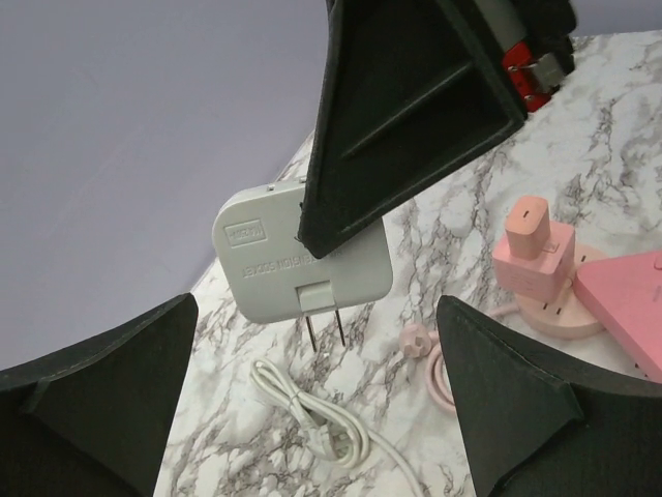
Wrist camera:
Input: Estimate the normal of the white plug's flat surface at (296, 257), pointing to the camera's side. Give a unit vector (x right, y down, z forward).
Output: (0.03, 0.39, -0.92)
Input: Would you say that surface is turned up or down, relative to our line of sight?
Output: down
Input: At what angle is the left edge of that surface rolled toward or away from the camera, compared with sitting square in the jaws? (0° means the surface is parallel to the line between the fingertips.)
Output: toward the camera by 2 degrees
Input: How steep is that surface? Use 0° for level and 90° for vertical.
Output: 65 degrees
